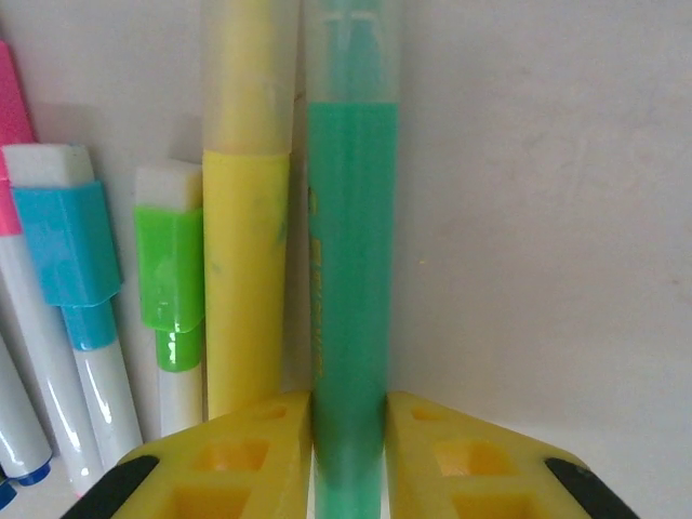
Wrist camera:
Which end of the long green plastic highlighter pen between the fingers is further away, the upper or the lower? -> lower
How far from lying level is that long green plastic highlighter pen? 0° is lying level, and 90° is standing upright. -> 2°
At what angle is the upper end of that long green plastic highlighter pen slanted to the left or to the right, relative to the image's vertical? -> 0°
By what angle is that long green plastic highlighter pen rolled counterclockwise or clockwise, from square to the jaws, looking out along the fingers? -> 0°
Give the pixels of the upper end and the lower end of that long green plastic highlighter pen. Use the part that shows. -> (354, 0) and (350, 518)
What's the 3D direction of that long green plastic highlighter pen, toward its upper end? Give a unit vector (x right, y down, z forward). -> (0.00, -0.95, -0.31)
